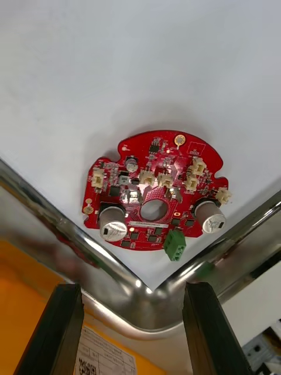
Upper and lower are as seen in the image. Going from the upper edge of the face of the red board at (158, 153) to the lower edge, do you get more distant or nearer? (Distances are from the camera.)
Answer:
more distant
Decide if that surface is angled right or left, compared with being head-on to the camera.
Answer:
right
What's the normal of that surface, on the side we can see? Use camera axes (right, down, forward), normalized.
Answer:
(0.17, 0.54, -0.83)
